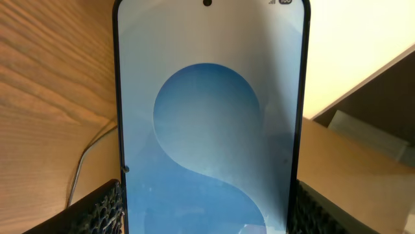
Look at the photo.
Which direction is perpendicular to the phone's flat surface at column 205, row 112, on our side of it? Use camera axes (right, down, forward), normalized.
x=-0.08, y=0.16, z=-0.98
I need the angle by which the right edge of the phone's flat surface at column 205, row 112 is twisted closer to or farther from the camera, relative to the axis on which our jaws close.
4° closer
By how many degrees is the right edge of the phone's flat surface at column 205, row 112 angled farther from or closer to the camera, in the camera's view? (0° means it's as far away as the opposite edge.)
5° closer
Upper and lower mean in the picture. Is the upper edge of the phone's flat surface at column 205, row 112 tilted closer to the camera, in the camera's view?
yes
